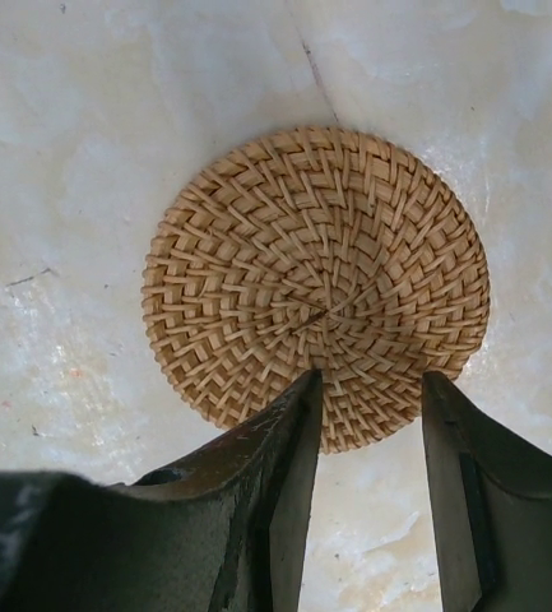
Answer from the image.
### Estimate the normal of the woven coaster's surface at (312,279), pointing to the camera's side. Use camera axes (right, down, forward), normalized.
(-0.09, 0.28, -0.96)

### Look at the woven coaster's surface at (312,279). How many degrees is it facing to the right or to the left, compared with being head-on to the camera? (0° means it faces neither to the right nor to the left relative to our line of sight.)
to the left by 1 degree

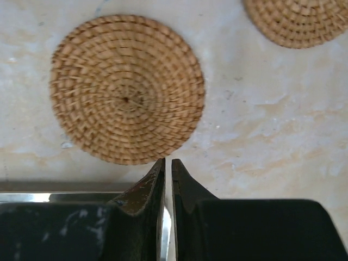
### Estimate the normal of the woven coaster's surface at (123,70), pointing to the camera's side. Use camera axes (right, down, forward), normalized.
(0.10, 0.40, -0.91)

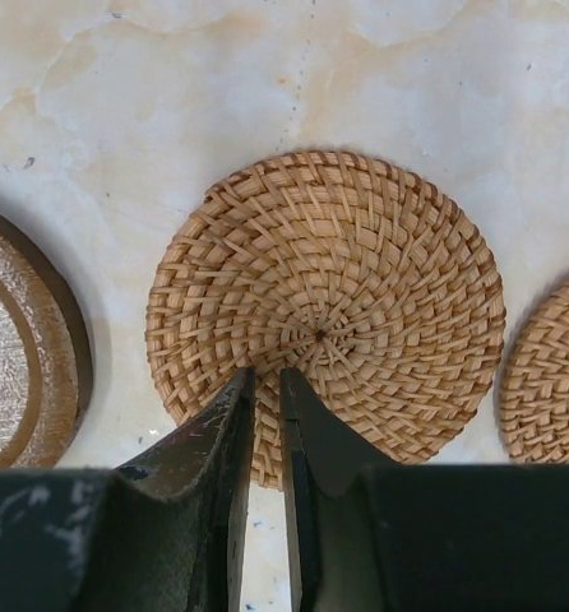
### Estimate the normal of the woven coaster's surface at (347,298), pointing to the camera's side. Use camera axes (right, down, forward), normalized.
(0.03, 0.21, -0.98)

